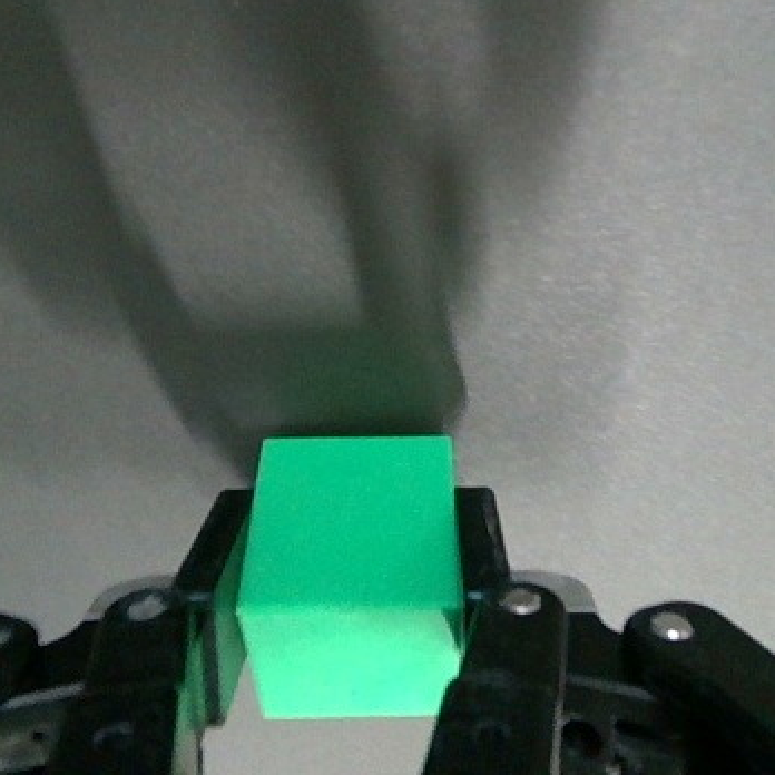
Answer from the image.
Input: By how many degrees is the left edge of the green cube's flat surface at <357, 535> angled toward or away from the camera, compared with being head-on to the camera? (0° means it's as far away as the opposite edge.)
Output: 4° away.
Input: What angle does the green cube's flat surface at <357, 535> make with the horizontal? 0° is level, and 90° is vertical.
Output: 89°.
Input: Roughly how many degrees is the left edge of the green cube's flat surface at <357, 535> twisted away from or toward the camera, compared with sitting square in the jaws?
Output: 1° toward.
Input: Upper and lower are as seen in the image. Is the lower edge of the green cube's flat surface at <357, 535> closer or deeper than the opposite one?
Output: Closer.
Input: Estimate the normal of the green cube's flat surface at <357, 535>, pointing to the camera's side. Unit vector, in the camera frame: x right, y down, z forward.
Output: x=-0.03, y=-0.68, z=-0.73
